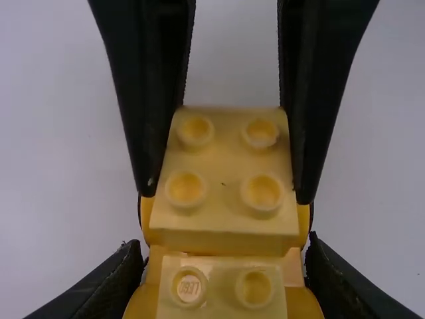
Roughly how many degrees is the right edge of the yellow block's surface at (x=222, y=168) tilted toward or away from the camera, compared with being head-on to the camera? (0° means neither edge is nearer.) 3° toward
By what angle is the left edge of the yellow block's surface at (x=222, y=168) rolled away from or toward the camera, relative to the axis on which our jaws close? 3° away
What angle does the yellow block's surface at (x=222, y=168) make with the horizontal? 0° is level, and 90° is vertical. 9°
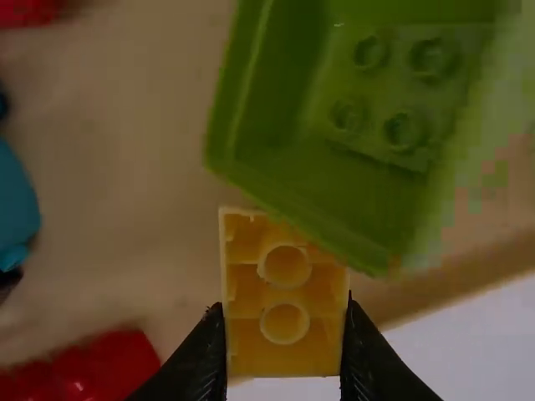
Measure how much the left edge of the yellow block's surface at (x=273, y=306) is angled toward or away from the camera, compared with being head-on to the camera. 1° away
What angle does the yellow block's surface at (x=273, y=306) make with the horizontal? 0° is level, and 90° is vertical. 12°
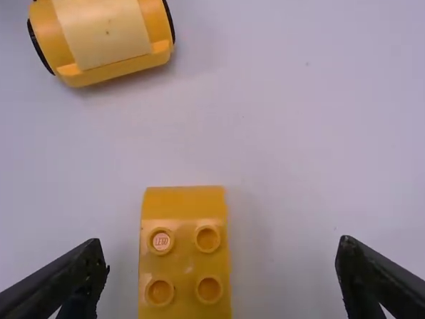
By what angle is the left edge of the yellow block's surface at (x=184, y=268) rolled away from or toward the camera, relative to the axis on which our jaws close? 6° toward
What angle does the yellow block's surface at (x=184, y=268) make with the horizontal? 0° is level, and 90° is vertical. 5°
